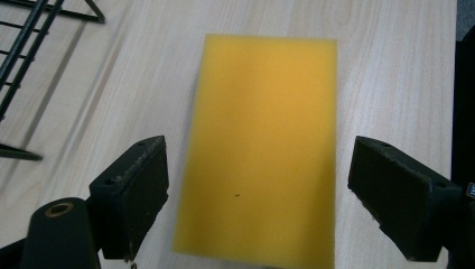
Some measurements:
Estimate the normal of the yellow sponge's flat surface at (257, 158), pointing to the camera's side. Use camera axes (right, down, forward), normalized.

x=-0.07, y=-0.24, z=-0.97

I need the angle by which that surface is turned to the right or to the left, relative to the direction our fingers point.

4° left

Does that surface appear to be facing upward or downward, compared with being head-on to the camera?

up

